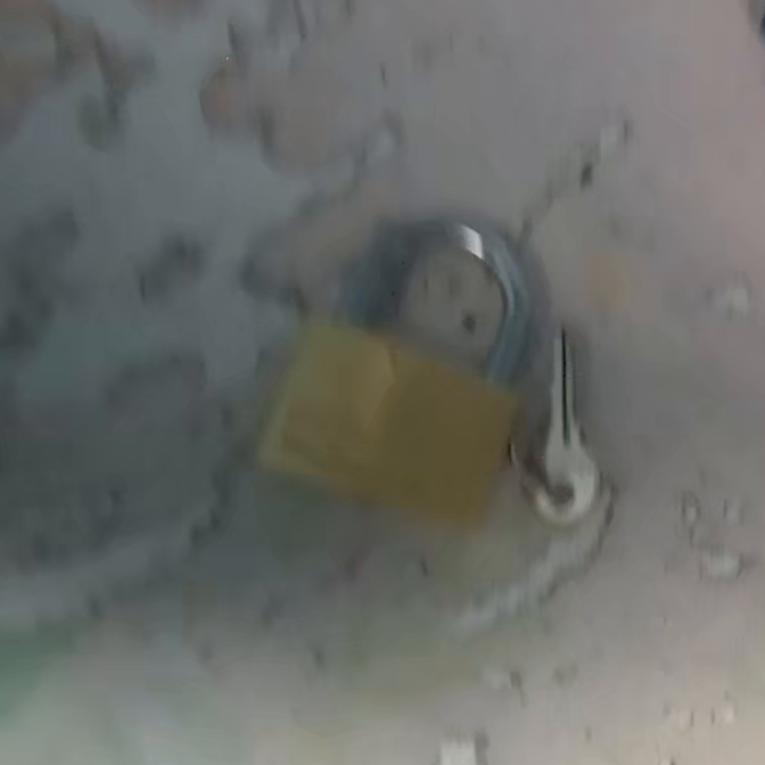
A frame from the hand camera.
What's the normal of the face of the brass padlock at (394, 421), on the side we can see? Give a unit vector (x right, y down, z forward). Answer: (-0.13, -0.13, -0.98)
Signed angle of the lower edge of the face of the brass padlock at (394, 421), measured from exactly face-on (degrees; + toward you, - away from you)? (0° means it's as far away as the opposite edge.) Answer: 5
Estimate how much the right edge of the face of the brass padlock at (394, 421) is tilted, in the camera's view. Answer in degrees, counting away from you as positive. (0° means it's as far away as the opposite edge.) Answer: -7
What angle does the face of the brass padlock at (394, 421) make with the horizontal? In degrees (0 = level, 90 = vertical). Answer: 2°
